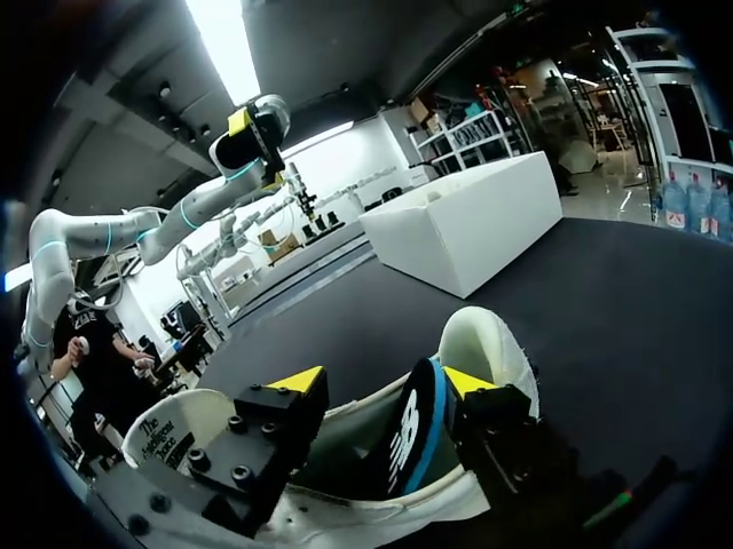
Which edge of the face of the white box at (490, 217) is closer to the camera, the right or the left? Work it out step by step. Normal (right, down, forward): [0.28, 0.23, -0.93]
Result: Left
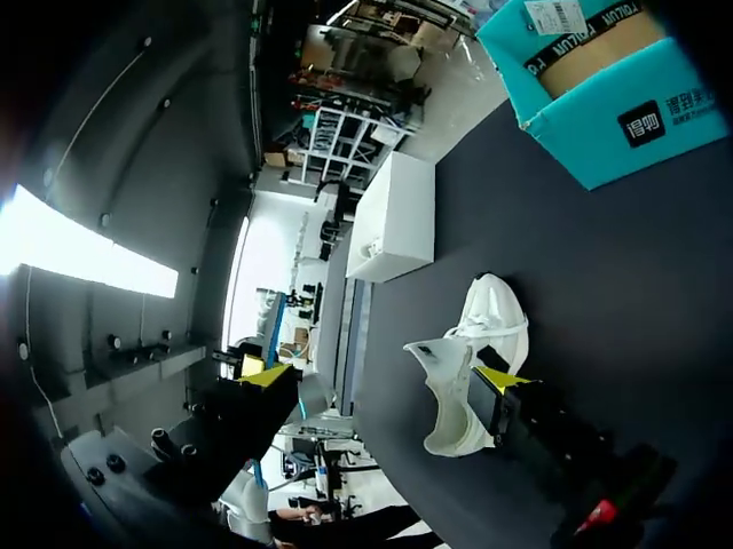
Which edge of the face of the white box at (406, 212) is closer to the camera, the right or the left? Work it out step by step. Normal (right, down, forward): [0.32, -0.16, -0.93]
Result: Left
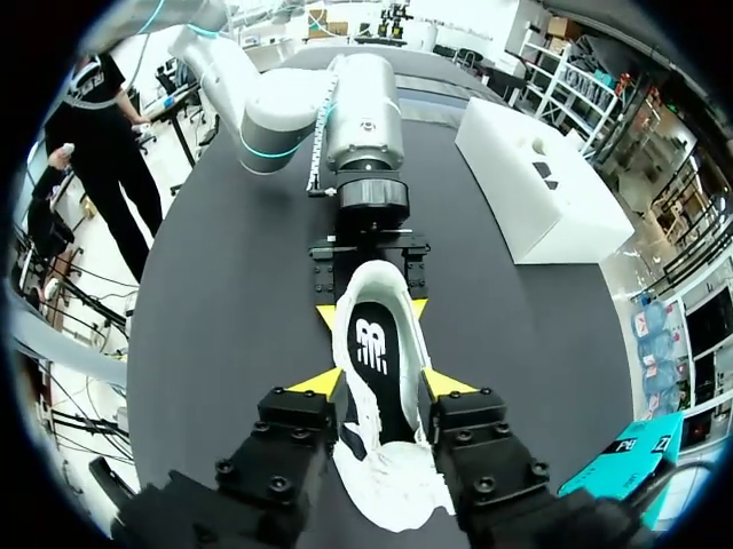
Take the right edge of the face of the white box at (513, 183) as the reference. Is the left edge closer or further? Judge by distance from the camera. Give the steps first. Normal (right, down, forward): [-1.00, 0.05, -0.06]
Result: Further
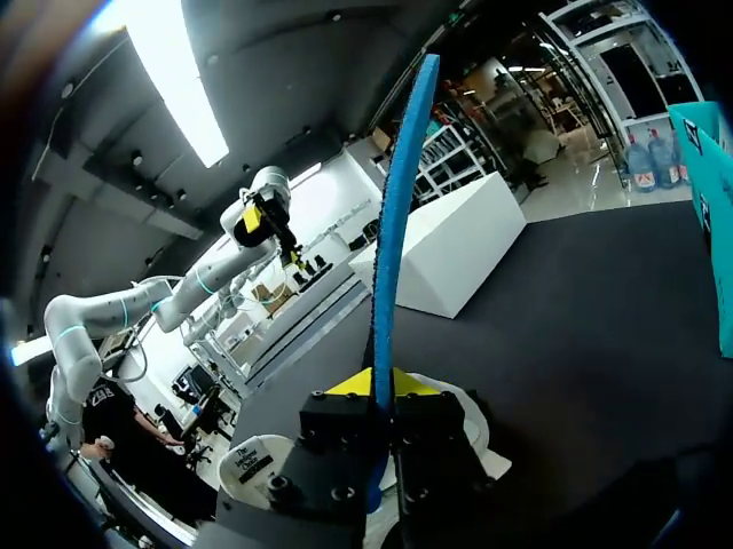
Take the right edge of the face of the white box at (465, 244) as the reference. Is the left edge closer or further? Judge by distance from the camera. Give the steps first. Normal (right, down, forward): [0.33, 0.03, -0.94]
Result: Closer
